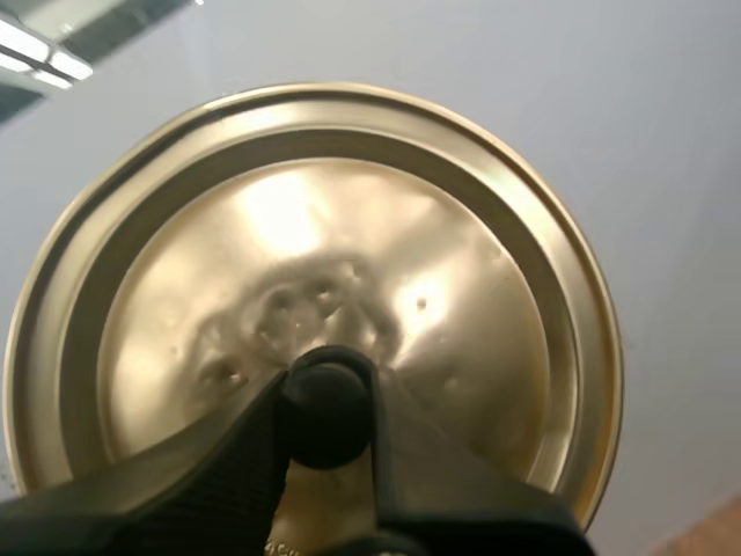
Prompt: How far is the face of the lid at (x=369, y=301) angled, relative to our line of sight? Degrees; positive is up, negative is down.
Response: -4

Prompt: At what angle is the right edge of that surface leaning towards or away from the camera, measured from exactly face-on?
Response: 1° away

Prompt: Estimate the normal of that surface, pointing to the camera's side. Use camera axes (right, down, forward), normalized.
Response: (0.02, 0.02, -1.00)

